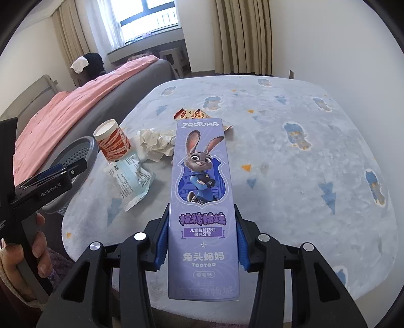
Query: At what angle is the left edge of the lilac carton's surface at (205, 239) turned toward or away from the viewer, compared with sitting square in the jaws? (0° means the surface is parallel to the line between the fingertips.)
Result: 1° away
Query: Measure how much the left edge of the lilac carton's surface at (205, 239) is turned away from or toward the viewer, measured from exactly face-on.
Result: 0°
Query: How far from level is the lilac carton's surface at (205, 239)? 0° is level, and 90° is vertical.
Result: 9°
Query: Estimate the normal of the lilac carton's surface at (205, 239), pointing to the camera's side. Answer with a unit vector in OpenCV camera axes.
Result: (-0.03, -0.57, -0.82)
